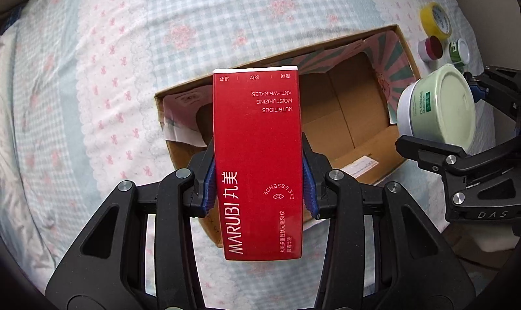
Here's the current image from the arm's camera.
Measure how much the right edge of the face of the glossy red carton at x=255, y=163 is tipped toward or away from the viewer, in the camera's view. toward the viewer by 2°
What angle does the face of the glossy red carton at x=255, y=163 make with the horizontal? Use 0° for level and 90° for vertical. 5°
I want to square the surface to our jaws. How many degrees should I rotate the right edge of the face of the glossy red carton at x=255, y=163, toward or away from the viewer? turn it away from the viewer by 1°
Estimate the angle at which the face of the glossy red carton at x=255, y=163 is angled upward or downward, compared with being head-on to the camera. downward by 12°
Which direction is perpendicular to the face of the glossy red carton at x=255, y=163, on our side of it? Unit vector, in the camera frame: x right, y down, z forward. [-0.01, 0.17, -0.99]
